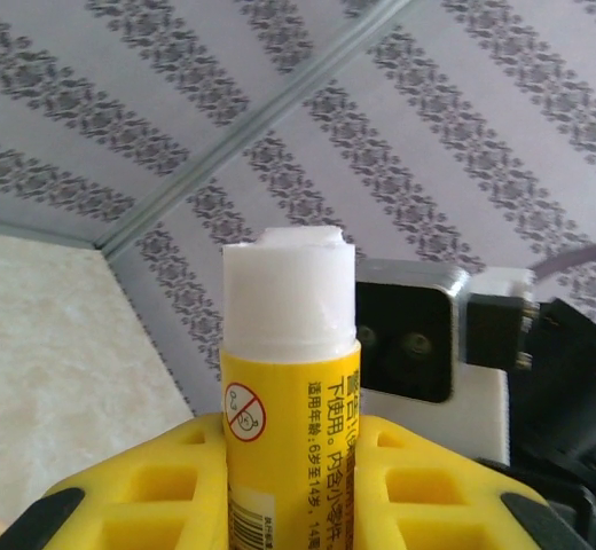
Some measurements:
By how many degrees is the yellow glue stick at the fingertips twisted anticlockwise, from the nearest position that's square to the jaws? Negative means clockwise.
1
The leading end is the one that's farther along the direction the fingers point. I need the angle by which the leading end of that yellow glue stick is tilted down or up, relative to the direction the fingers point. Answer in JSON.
{"direction": "up", "degrees": 66}
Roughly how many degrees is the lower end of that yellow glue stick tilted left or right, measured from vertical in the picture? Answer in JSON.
{"direction": "right", "degrees": 1}
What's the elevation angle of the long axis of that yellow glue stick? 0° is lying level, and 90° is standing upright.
36 degrees
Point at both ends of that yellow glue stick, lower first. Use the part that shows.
(293,549) and (289,226)
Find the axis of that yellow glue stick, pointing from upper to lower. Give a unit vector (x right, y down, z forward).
x=0.01, y=1.00, z=0.03
